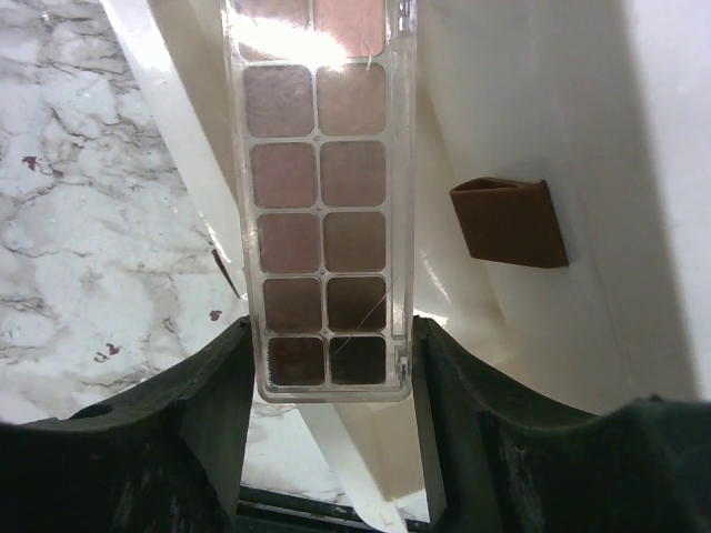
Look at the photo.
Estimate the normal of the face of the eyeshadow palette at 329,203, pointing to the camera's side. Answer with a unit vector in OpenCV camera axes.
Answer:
(-0.02, 0.26, -0.96)
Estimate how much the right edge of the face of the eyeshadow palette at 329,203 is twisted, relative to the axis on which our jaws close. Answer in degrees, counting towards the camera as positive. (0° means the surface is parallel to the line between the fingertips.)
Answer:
0
